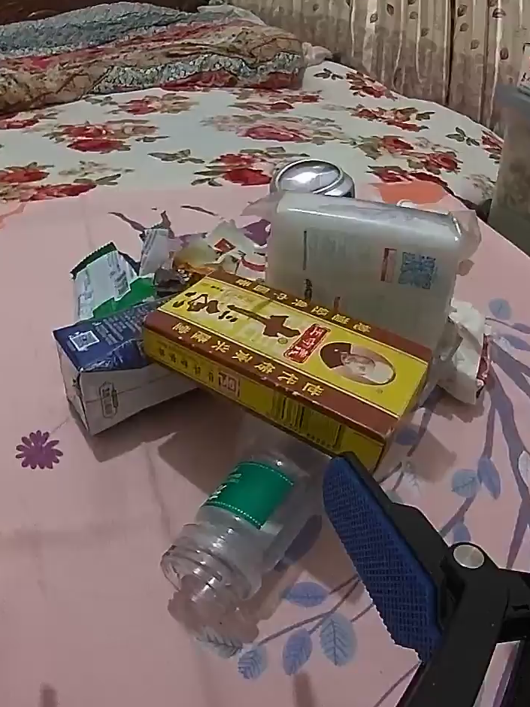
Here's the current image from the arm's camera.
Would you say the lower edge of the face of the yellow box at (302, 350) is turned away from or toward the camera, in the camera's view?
toward the camera

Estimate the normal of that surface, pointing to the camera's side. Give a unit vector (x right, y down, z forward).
(0.04, -0.76, -0.65)

